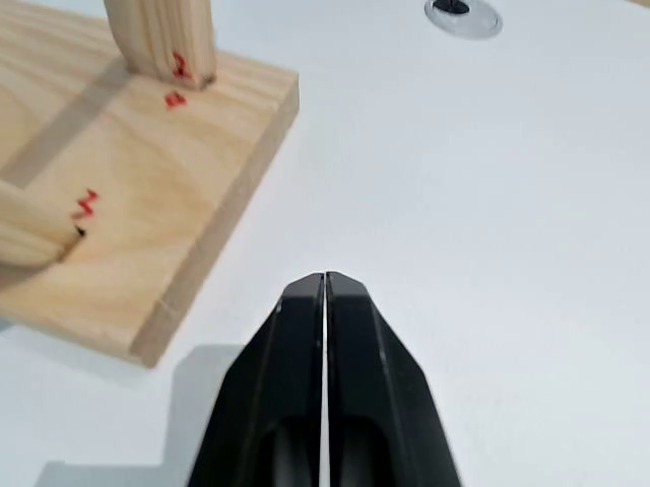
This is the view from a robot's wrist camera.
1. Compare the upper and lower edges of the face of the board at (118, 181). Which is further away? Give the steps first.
Normal (right, down, forward): x=0.08, y=-0.49, z=-0.87
Result: Upper.
